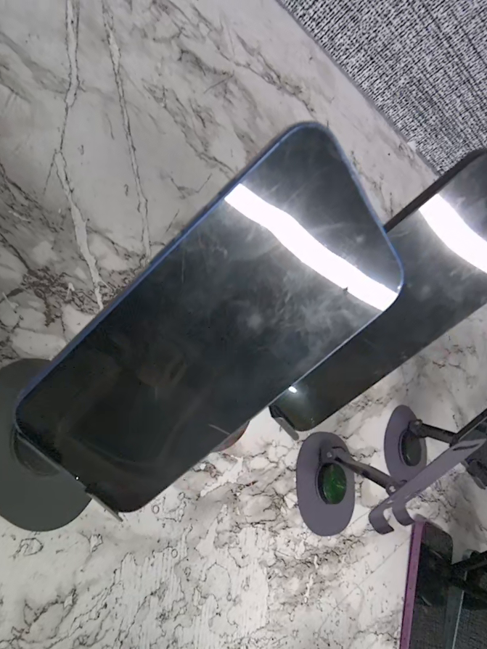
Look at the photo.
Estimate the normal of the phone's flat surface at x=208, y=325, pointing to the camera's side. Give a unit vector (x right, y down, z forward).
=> x=0.24, y=0.31, z=-0.92
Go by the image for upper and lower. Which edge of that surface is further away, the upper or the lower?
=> the lower edge
